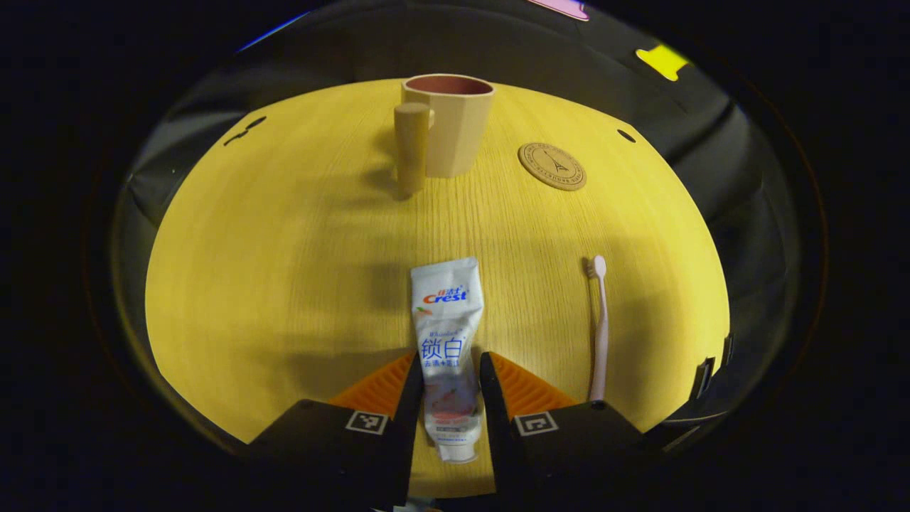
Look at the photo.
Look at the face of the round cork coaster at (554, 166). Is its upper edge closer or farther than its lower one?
farther
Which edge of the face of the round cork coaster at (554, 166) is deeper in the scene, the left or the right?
right
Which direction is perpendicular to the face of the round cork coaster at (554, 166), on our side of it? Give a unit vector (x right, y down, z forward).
(0.14, -0.34, -0.93)
